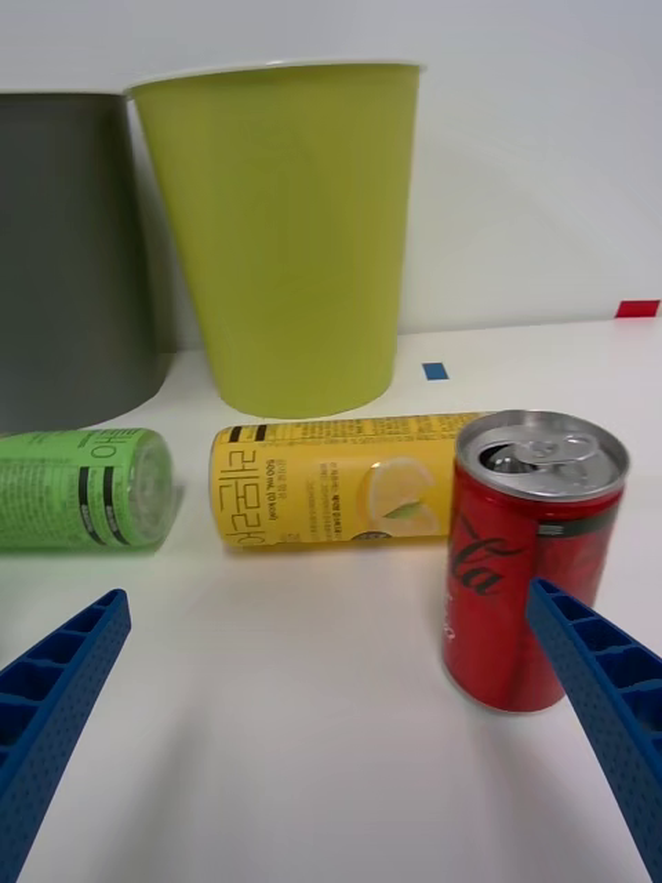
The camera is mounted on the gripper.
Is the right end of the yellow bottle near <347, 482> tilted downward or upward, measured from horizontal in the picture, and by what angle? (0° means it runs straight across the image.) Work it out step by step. Ends: right <485, 470>; left <210, 494>
Result: 5 degrees upward
